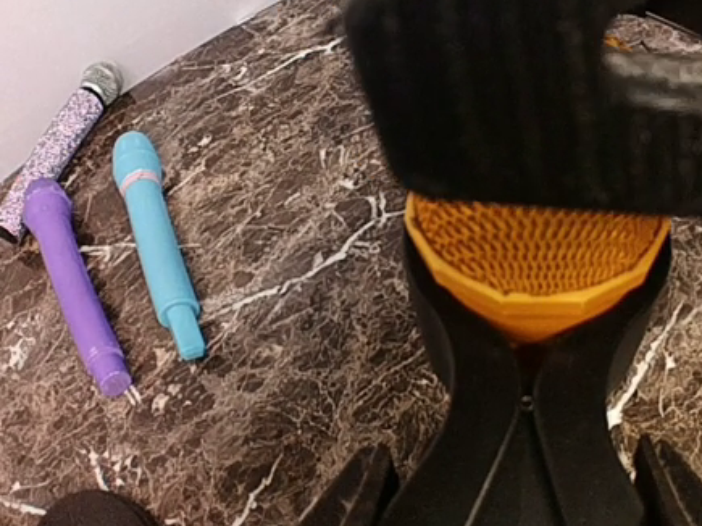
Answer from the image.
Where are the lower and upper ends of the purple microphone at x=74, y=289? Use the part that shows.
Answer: x=119, y=394 and x=39, y=179
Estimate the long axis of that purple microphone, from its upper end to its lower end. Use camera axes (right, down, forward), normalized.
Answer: x=0.59, y=0.62, z=-0.52
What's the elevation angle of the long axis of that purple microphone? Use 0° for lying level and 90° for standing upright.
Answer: 4°.
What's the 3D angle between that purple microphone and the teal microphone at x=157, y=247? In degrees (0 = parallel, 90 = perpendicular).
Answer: 10°.
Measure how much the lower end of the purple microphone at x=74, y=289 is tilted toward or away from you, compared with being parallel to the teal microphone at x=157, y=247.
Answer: Toward me by 4°.
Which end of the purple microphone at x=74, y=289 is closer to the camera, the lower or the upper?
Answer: The lower end.
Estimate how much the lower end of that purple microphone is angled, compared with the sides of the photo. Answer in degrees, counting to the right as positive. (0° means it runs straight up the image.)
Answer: 20
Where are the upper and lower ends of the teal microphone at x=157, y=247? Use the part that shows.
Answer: x=129, y=132 and x=194, y=359
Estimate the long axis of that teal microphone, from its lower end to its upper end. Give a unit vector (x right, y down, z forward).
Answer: x=-0.44, y=-0.72, z=0.54
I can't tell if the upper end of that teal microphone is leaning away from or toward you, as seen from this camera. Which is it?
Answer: Away from me.
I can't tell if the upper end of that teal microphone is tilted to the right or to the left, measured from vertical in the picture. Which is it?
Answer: To the left.
